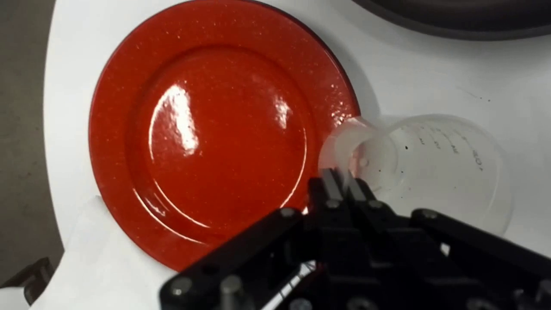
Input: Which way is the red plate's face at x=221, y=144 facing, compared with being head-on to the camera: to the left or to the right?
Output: To the left
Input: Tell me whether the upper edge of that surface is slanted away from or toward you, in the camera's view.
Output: Toward me
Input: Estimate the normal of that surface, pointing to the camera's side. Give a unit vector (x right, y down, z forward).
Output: x=-0.18, y=0.17, z=-0.97
